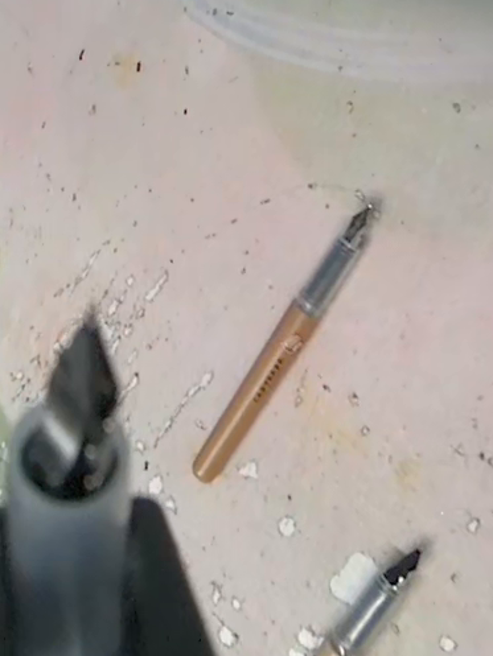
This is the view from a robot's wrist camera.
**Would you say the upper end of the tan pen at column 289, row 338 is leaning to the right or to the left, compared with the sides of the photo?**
Right

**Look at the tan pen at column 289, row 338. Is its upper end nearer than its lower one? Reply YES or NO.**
YES

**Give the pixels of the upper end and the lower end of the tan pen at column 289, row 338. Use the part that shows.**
column 376, row 202 and column 199, row 478

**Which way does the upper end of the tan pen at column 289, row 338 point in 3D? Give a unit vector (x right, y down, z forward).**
x=0.55, y=-0.78, z=-0.30

